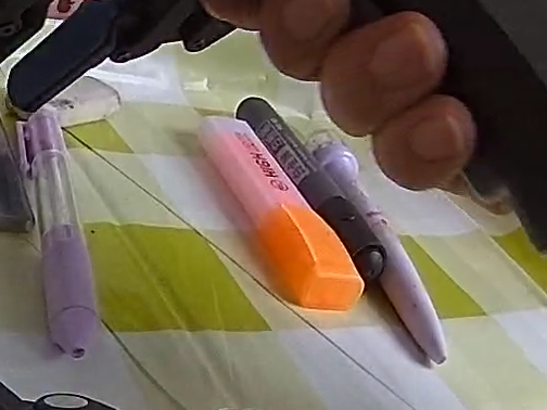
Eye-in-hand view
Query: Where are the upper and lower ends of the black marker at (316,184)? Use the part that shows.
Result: (244,99) and (383,273)
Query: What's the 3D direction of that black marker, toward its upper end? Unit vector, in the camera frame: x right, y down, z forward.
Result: [-0.39, -0.50, 0.77]
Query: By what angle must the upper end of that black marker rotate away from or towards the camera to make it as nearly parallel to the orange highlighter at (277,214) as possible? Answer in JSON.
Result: {"turn": "towards", "degrees": 1}
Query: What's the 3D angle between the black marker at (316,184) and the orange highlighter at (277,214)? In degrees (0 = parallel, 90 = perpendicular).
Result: 2°
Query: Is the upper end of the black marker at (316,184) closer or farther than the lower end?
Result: Farther
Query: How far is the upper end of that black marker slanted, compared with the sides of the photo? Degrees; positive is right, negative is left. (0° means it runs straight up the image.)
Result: -39
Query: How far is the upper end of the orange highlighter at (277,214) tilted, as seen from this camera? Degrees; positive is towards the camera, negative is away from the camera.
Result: -50
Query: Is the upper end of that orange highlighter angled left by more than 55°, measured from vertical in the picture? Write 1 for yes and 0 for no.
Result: 0
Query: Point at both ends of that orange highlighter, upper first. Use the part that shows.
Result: (210,114) and (338,316)
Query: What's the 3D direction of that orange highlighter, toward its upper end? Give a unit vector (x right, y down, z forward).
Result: [-0.38, -0.54, 0.75]
